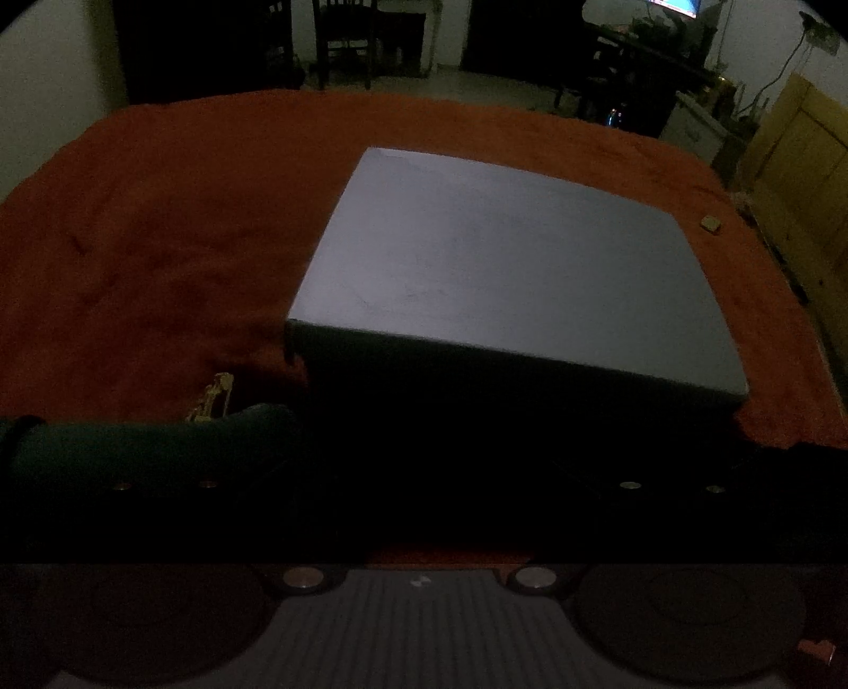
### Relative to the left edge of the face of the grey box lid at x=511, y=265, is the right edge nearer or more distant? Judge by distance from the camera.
more distant

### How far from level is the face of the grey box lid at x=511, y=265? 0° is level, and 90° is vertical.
1°

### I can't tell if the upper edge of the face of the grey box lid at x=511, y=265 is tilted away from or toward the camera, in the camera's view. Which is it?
away

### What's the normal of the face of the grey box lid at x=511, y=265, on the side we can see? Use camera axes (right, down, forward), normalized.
x=0.09, y=-0.59, z=-0.80

